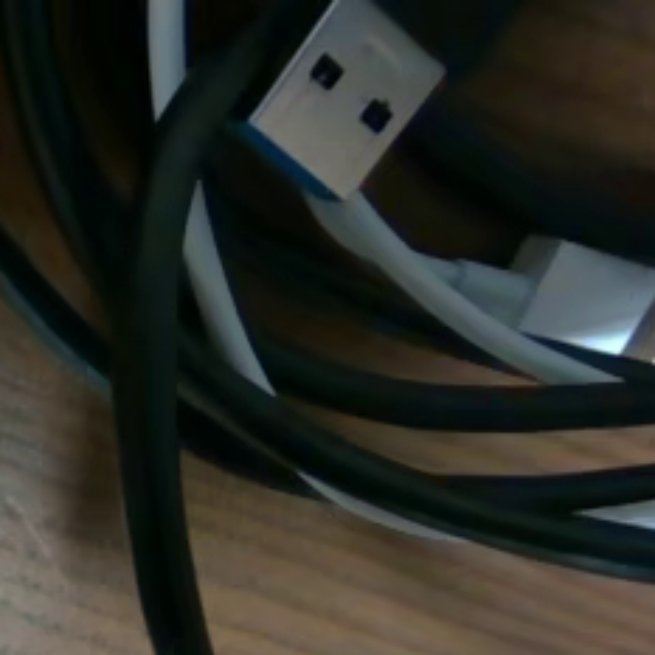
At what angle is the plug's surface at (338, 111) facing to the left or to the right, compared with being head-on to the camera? Right by 29°
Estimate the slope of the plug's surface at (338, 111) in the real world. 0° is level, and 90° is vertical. 2°
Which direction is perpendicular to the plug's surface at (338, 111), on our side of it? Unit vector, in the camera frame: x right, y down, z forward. (0.47, 0.26, -0.84)
